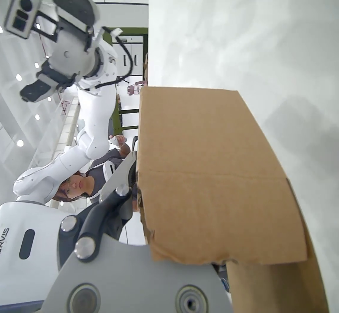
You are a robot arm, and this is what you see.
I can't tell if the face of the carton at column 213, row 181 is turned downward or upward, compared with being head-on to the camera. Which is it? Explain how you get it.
Normal (right, down, forward): (0.16, -0.53, -0.83)
Result: Up
